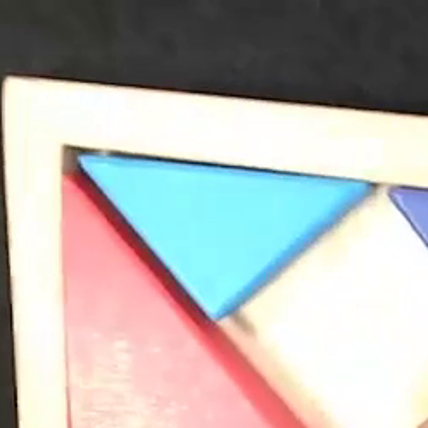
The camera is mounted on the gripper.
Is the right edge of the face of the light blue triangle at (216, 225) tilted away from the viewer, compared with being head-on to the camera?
No

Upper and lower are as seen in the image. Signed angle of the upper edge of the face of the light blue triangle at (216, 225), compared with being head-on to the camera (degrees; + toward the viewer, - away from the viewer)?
3

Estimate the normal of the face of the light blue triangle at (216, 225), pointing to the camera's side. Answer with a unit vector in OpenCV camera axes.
x=-0.31, y=0.04, z=-0.95

